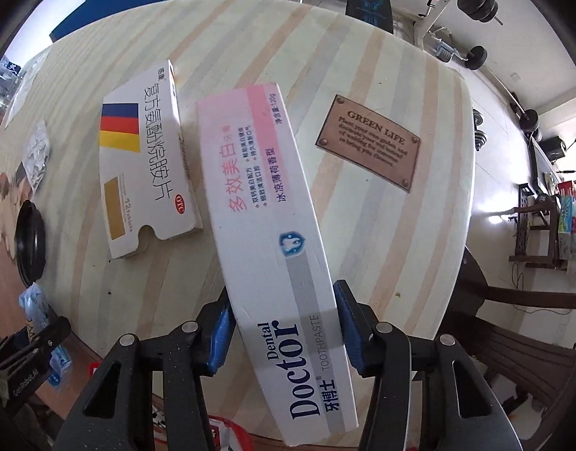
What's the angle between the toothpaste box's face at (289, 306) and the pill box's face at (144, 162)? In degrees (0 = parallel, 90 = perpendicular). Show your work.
Normal (right, down, forward): (0.00, -0.11, -0.99)
Other normal: (0.04, -0.07, -1.00)
Result: 3 degrees.
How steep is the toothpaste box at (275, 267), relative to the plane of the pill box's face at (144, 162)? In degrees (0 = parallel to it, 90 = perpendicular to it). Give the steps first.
Ends: lower (321, 441); upper (237, 87)
Axis, upper to lower (right, down, forward): (0.23, 0.97, -0.09)
Other normal: (0.04, -0.07, -1.00)
Result: 2 degrees.
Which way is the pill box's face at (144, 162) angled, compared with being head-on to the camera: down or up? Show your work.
Normal (right, down, forward): (0.04, -0.07, -1.00)
Result: Up.
